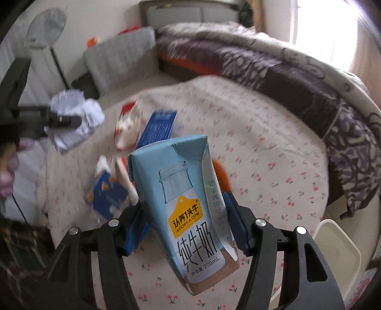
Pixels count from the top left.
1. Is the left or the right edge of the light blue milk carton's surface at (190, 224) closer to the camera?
left
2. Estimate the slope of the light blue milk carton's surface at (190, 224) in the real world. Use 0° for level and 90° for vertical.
41 degrees
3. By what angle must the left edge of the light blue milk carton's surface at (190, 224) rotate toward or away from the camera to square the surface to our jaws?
turn it away from the camera by 28 degrees
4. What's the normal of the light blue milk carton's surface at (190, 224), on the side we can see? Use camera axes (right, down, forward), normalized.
x=0.48, y=-0.22, z=-0.85
